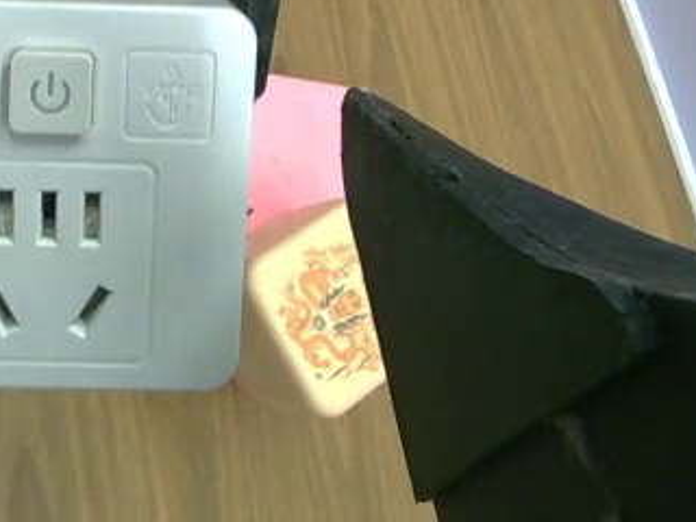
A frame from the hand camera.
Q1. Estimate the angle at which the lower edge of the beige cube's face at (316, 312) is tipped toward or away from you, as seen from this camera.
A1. 1° toward.

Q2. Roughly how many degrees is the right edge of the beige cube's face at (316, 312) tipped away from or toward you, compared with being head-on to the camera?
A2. 25° away.

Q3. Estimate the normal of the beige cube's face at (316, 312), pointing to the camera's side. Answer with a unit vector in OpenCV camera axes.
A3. (0.46, -0.08, -0.88)

